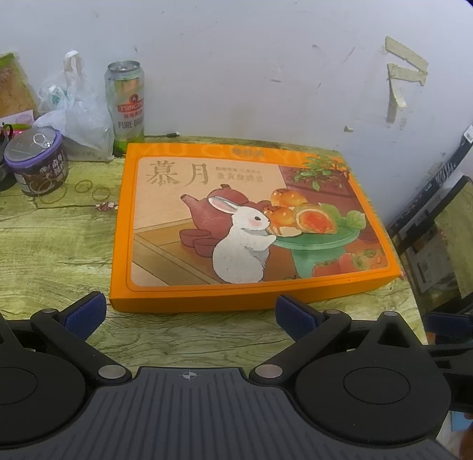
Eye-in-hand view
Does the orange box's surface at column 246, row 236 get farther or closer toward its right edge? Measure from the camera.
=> farther
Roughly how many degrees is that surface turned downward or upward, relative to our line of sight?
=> 35° up
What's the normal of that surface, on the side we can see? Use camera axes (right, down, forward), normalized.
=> x=0.24, y=-0.57, z=-0.78
